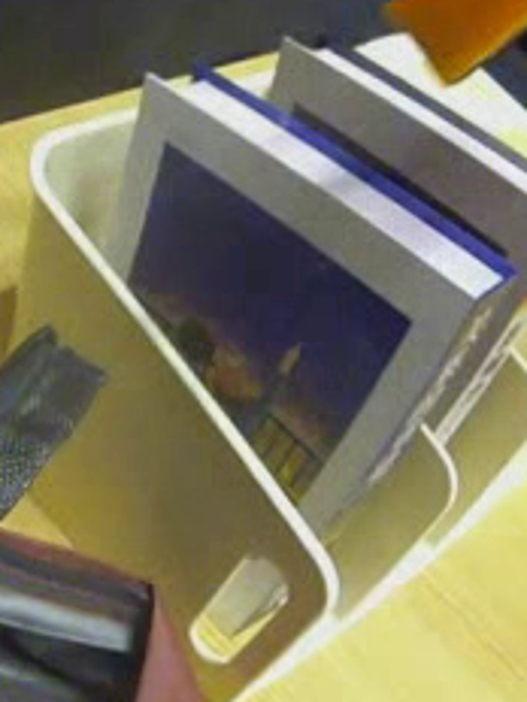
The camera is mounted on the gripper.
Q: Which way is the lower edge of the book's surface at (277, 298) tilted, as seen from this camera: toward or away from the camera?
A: away
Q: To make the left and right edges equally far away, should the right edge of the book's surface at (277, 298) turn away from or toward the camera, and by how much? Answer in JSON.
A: {"turn": "away", "degrees": 43}
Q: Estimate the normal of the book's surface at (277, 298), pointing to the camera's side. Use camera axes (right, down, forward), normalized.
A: [-0.67, 0.30, -0.67]
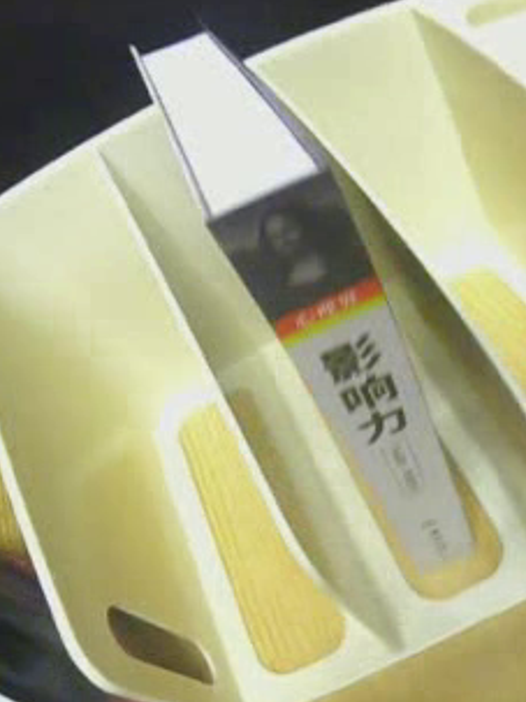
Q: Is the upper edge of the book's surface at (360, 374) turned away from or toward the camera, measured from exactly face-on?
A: toward
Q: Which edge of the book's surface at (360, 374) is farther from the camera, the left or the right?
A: right
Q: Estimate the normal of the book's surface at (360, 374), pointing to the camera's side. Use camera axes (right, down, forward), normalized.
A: [0.25, 0.66, -0.71]
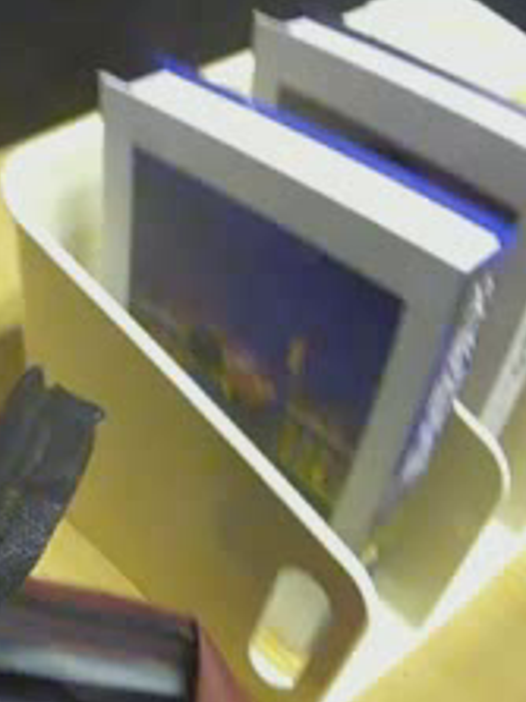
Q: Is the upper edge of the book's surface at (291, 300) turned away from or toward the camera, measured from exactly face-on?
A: toward
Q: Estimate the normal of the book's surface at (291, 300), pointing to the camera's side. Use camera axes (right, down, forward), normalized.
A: [-0.70, 0.39, -0.60]
